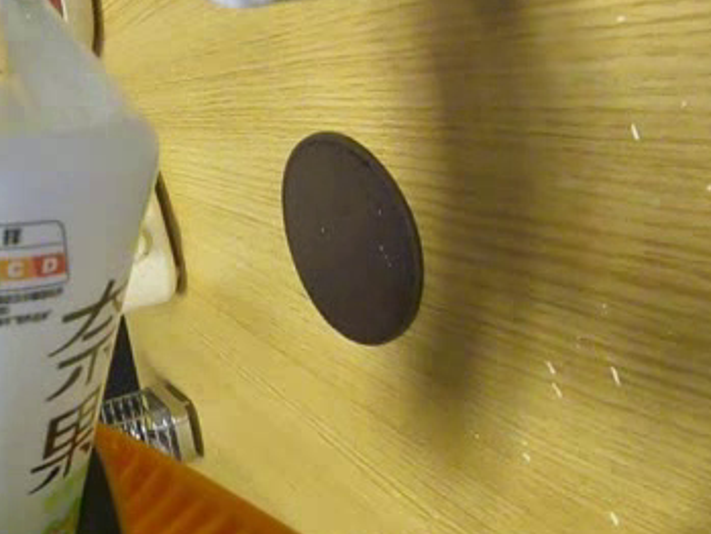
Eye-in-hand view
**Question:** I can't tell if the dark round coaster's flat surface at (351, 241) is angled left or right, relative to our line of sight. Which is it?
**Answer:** Left.

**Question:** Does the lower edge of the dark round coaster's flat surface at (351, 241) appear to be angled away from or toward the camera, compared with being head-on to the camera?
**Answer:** Away.

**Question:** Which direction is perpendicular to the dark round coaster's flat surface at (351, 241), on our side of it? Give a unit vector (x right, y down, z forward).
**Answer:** x=-0.79, y=0.26, z=-0.56

